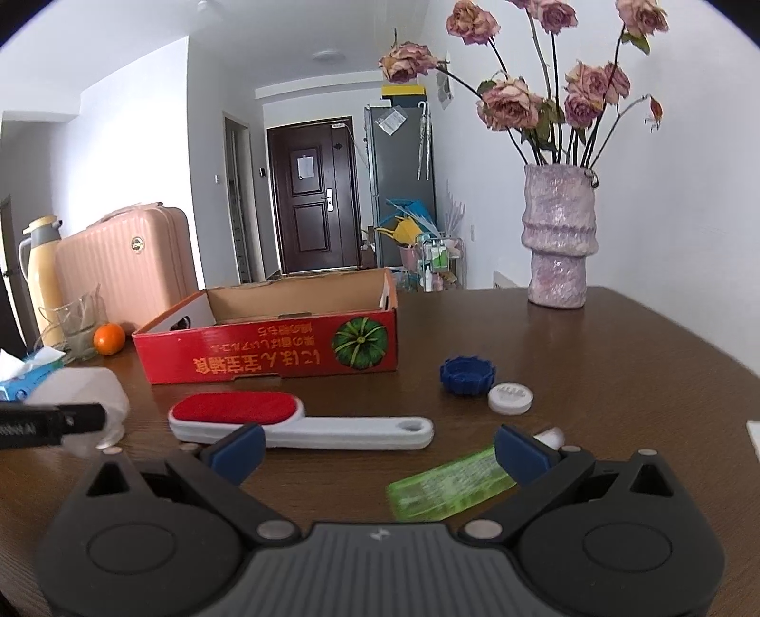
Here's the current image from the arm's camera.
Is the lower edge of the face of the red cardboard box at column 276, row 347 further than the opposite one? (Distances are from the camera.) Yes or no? Yes
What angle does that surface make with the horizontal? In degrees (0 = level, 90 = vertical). 87°
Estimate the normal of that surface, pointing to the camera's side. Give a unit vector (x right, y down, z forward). (0.02, 0.35, -0.94)
